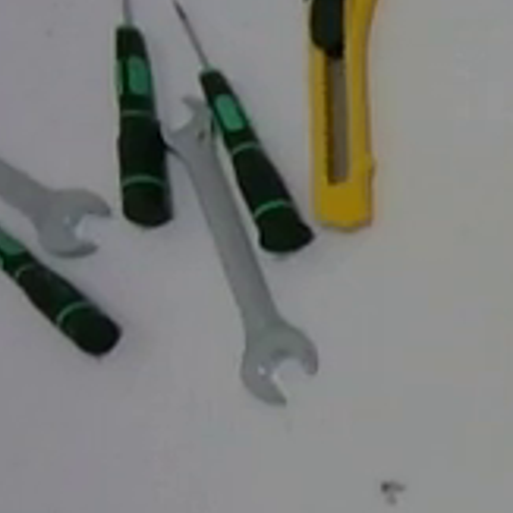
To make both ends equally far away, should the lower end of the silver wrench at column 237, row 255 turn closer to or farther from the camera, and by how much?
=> turn it farther from the camera by 36 degrees
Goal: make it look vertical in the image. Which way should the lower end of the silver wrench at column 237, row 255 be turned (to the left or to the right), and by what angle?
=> turn it to the left by 21 degrees
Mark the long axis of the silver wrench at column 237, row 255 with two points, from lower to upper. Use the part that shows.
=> column 293, row 400 and column 178, row 100
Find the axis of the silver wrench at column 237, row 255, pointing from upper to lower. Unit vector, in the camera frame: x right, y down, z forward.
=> (0.25, 0.78, -0.57)
